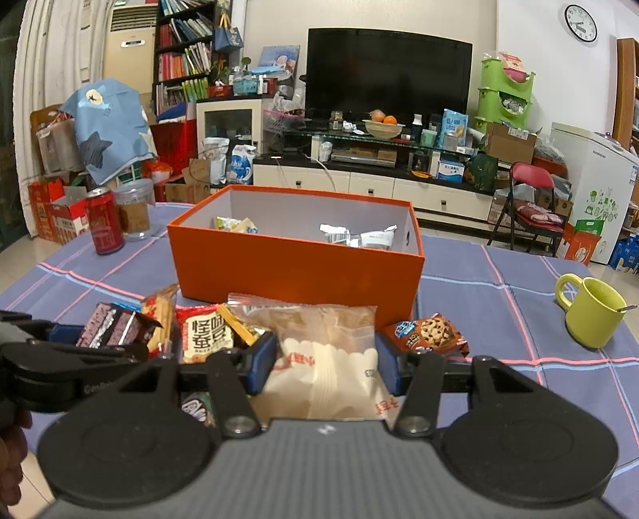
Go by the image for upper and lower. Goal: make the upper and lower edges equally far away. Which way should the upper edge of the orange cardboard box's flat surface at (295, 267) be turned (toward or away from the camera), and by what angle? Turn it 32 degrees away from the camera
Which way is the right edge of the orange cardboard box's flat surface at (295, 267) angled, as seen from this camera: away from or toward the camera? Toward the camera
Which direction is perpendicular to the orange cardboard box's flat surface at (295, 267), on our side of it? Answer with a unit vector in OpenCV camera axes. [-0.19, 0.49, -0.85]
